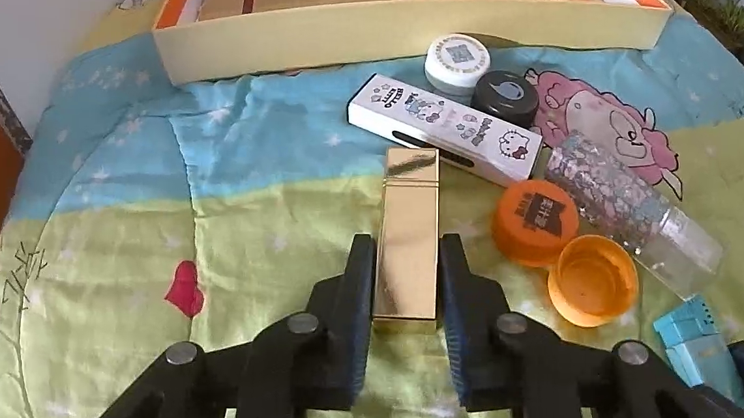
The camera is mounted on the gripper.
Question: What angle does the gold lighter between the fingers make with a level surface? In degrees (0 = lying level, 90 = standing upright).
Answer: 5°

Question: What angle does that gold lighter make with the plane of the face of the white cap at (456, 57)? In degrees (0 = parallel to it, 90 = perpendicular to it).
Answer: 6°

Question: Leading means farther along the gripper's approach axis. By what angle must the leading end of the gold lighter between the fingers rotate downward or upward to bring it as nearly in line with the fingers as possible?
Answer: turn it 38° downward

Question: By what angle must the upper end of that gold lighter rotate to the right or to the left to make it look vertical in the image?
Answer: turn it 2° to the left

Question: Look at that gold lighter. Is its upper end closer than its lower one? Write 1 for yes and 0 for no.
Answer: 0

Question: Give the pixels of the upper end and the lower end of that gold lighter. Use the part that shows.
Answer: (411, 147) and (405, 322)

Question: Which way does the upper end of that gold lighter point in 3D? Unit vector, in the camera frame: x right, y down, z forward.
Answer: (0.08, -0.89, 0.45)

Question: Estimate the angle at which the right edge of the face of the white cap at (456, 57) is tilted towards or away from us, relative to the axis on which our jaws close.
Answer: 2° away from us

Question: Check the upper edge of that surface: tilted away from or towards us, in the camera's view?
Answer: away from us

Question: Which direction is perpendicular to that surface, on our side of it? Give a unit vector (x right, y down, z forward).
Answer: (-0.02, -0.35, -0.93)

